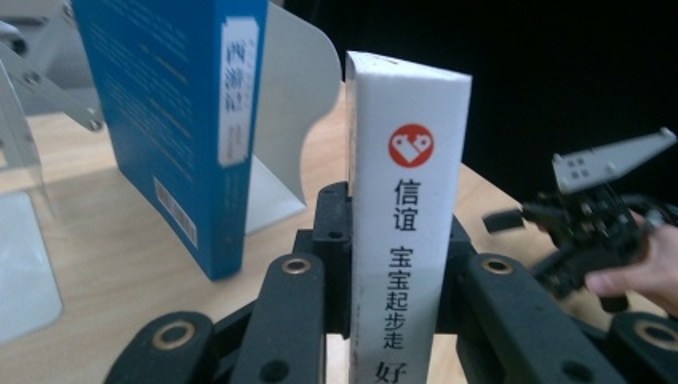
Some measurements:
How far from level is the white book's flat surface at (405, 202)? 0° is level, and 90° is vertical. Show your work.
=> Normal (right, down, forward): x=-0.02, y=0.36, z=-0.93
Up: x=0.26, y=-0.73, z=-0.63
Result: 71°
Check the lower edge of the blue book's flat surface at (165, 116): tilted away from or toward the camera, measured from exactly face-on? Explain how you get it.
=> Normal (right, down, forward): x=-0.65, y=0.38, z=-0.66
Result: Away
